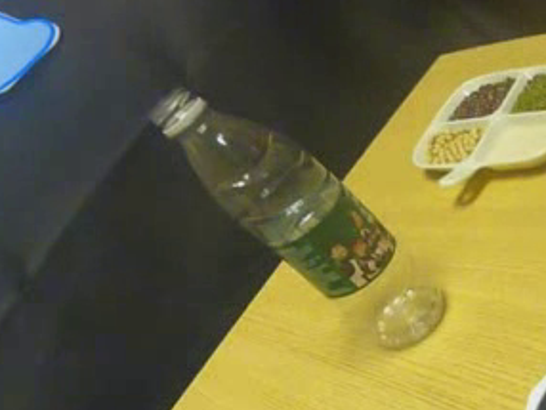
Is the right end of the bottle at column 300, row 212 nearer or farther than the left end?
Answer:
farther
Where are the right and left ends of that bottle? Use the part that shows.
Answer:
column 425, row 335 and column 161, row 101
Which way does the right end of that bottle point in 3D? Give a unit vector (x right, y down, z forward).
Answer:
[0.65, 0.65, 0.39]
